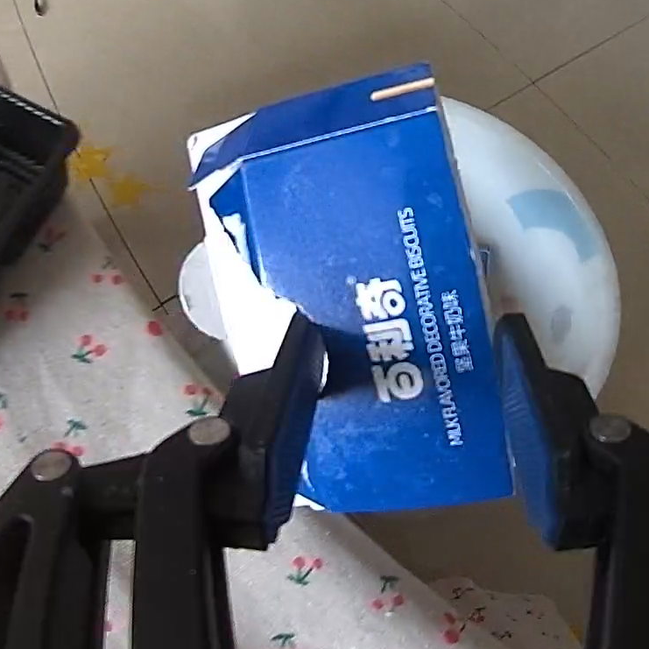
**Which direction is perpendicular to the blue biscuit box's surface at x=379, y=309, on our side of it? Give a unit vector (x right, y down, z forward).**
x=-0.30, y=0.22, z=-0.93

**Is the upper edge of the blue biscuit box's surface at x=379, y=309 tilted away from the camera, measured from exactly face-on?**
nope

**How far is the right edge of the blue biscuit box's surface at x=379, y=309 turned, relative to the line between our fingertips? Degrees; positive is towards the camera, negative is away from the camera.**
9

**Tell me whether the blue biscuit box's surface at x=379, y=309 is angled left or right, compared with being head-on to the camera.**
left

